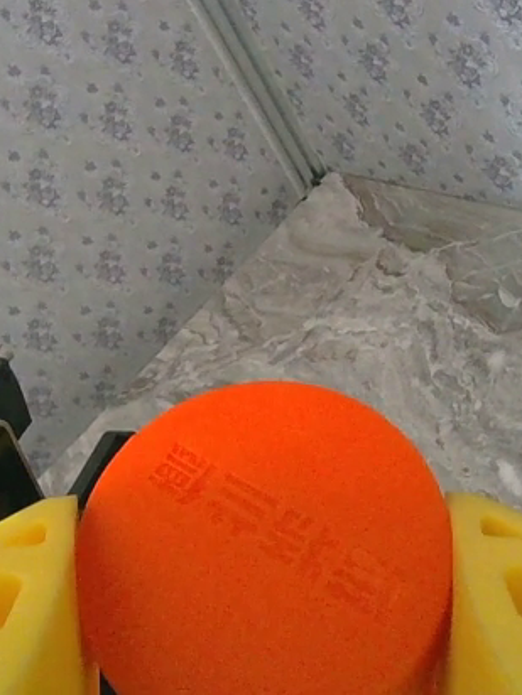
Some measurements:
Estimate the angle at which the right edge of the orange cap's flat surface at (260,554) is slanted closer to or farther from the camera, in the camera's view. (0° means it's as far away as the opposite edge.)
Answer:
2 deg closer to the camera.
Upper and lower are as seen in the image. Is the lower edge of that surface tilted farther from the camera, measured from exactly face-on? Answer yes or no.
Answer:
No.
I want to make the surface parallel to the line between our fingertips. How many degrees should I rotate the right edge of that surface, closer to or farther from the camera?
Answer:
Turn it 1 deg farther from the camera.
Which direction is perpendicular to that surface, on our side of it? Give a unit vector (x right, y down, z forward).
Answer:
x=-0.03, y=-0.54, z=-0.84
